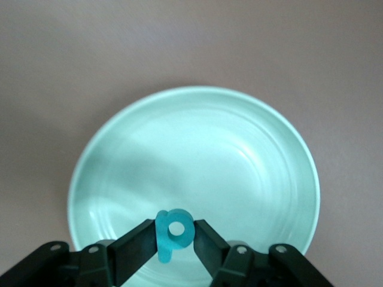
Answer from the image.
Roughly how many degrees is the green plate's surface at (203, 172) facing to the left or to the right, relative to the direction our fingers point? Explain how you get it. Normal (right, down, forward): (0.08, 0.19, -0.98)
Fingers: (0.00, -0.11, 0.99)
Result: 4° right.
